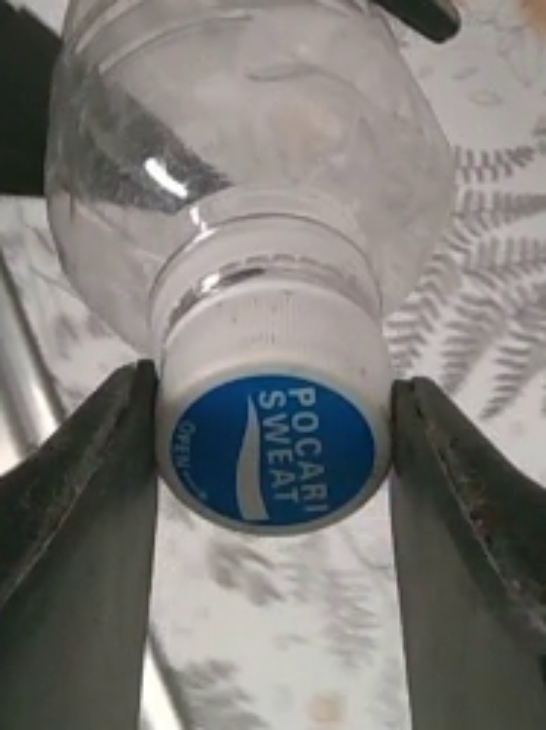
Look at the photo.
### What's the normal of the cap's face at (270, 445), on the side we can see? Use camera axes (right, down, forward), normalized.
(0.03, 0.54, -0.84)

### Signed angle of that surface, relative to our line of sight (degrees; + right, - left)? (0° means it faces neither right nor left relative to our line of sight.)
2

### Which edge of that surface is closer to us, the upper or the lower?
upper

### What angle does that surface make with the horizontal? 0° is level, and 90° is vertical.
49 deg

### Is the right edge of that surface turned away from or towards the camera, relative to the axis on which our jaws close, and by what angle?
away by 3 deg

